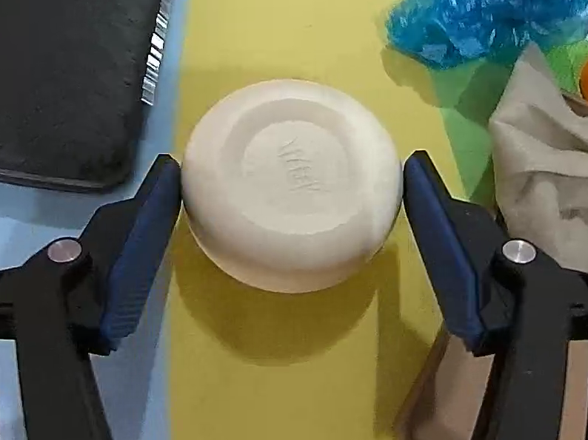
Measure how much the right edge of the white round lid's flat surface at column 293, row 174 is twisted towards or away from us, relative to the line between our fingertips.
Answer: 3° away
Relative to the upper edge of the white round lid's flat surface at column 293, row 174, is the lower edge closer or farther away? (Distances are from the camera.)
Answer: Closer
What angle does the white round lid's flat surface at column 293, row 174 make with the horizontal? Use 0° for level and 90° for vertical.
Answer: 2°
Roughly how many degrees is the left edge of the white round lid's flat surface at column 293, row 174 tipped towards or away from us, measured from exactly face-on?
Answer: 5° towards
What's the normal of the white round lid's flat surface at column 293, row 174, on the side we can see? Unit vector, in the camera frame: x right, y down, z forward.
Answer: [0.08, -0.32, -0.94]
